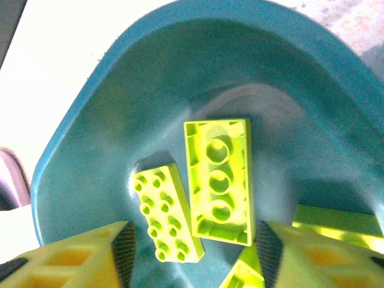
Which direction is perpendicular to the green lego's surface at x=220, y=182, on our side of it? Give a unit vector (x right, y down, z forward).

x=-0.48, y=0.19, z=-0.86

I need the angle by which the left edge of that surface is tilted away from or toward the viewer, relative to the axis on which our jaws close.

28° away.

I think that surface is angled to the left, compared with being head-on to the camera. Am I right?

Yes.

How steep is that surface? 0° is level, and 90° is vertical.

2°.

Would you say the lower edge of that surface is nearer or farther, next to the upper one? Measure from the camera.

Farther.

